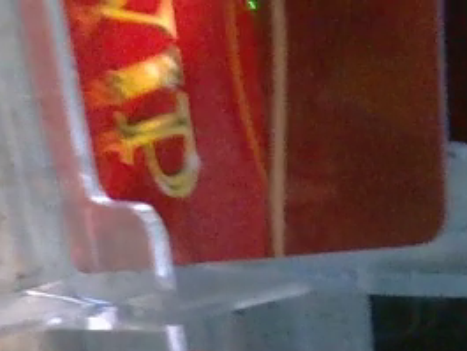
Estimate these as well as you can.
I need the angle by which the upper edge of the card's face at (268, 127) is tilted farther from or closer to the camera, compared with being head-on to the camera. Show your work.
Normal (right, down, forward): [-0.57, 0.12, -0.81]
Result: 5 deg closer
